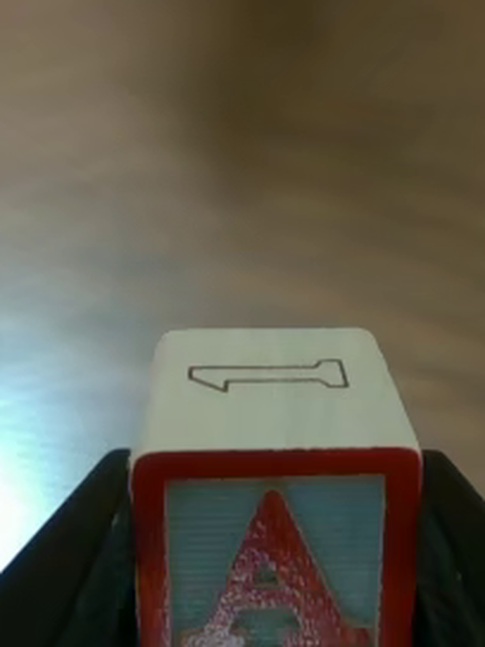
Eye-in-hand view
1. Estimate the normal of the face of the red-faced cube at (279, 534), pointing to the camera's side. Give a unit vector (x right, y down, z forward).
[0.04, 0.23, -0.97]
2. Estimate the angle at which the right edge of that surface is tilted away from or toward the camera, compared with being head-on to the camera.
6 degrees away
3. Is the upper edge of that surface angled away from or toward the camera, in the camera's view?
toward
